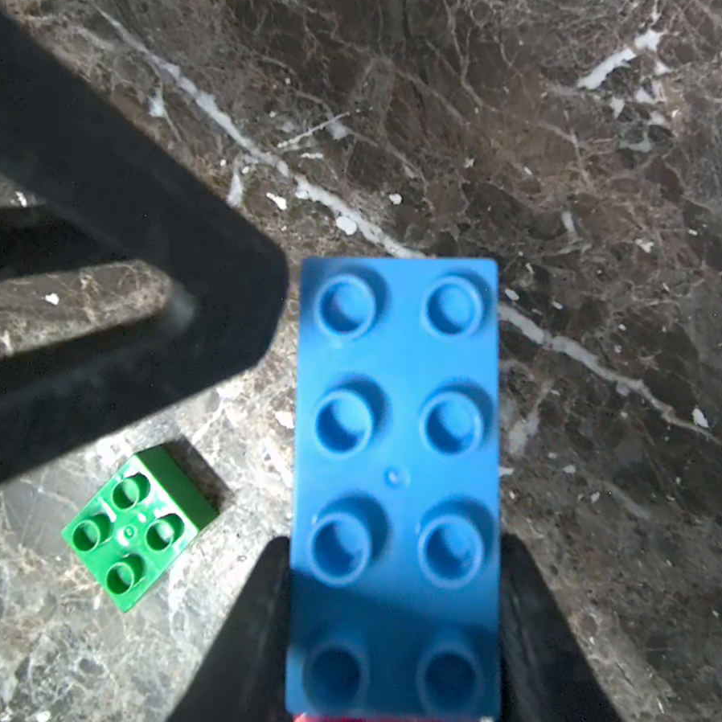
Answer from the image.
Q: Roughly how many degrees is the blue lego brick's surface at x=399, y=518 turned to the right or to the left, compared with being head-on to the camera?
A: Left by 2°
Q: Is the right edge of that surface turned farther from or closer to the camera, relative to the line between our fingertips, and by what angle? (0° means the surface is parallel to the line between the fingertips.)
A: Closer by 3°
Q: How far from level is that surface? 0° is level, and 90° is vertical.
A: 4°
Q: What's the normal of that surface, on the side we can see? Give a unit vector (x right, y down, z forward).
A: [-0.10, 0.05, -0.99]
